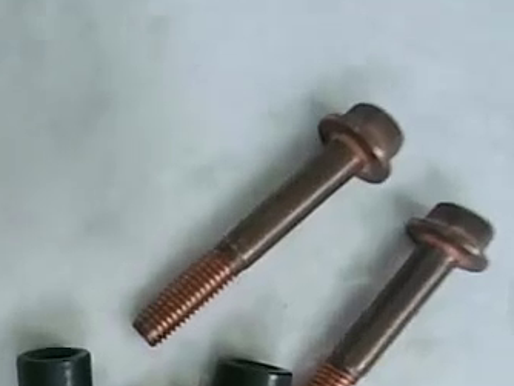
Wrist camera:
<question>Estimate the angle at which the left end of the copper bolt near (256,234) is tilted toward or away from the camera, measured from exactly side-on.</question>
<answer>Toward by 14°.</answer>
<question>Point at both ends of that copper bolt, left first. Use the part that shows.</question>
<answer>(142,336) and (390,116)</answer>
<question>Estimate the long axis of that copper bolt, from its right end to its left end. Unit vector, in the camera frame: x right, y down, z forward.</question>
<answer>x=-0.71, y=0.65, z=-0.26</answer>
